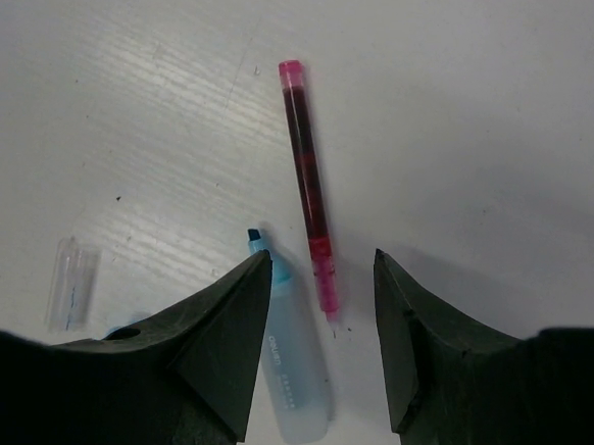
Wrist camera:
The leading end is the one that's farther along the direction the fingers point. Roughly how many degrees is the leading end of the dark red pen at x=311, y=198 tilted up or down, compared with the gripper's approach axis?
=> Up by 49 degrees
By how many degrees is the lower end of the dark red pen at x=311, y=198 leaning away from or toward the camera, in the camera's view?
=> Away by 7 degrees
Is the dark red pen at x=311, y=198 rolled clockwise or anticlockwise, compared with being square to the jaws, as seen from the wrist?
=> Anticlockwise
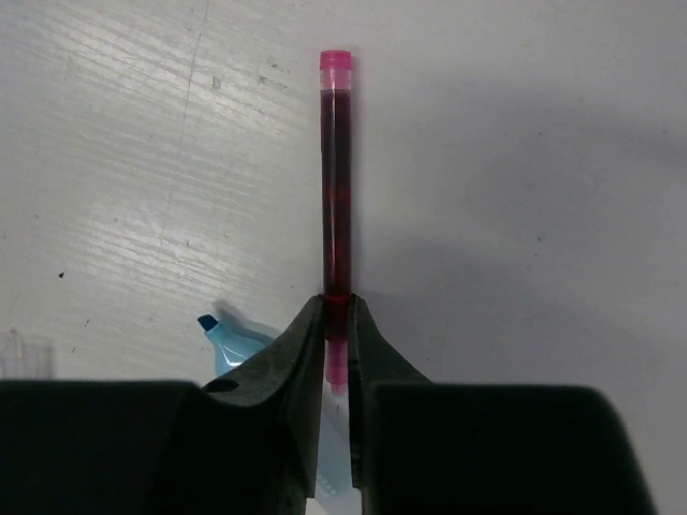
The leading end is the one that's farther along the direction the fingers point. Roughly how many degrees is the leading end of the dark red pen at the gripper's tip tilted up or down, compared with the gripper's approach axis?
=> Up by 56 degrees
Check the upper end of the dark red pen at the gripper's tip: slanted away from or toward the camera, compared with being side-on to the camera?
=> Toward
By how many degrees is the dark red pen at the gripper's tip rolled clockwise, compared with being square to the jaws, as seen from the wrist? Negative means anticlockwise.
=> 1
